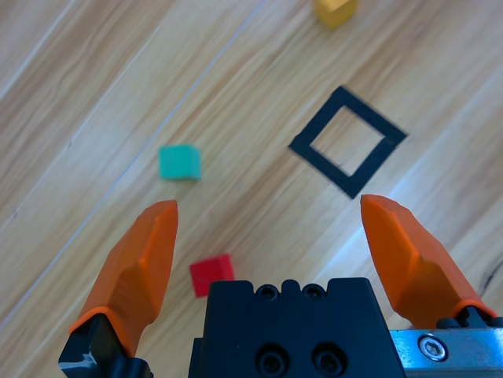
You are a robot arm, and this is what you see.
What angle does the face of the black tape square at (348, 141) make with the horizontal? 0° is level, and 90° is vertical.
0°
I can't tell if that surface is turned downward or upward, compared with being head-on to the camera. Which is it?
upward
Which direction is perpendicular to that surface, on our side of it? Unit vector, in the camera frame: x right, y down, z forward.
[-0.18, -0.08, -0.98]
